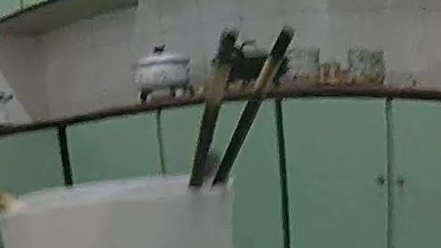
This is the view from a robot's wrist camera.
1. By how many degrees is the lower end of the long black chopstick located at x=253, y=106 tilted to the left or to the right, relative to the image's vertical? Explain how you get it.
Ends: lower x=217, y=186; upper x=289, y=27
Result: left by 24°
